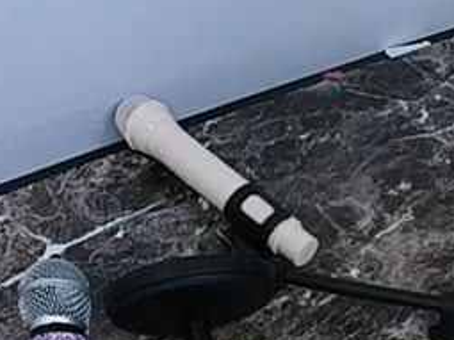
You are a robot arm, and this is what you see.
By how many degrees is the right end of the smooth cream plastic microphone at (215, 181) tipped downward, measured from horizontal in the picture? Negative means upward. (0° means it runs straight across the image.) 39
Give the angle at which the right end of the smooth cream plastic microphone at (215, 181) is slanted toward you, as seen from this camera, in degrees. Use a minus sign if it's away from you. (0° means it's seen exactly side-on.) 37
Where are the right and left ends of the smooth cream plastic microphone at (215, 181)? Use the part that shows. (311, 257) and (120, 102)
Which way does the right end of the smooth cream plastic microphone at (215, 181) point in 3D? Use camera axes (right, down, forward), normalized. [0.64, 0.50, -0.58]
